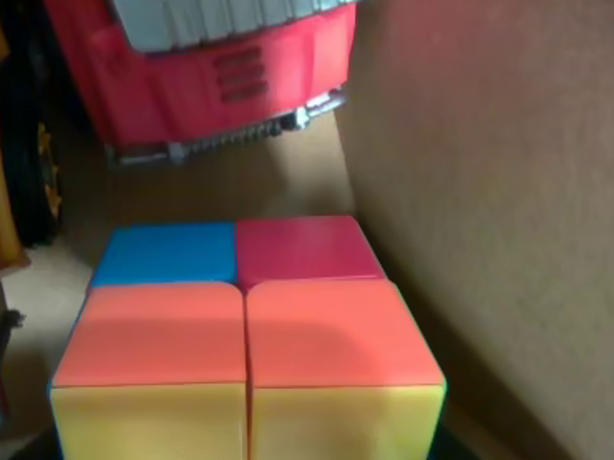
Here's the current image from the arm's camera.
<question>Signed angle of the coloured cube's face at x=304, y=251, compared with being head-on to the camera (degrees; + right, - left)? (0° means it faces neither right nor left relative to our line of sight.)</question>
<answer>6</answer>
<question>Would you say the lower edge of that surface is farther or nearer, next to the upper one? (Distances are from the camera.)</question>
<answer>Nearer</answer>
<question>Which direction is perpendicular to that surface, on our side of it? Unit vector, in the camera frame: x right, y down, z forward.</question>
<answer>[0.05, -0.89, -0.46]</answer>
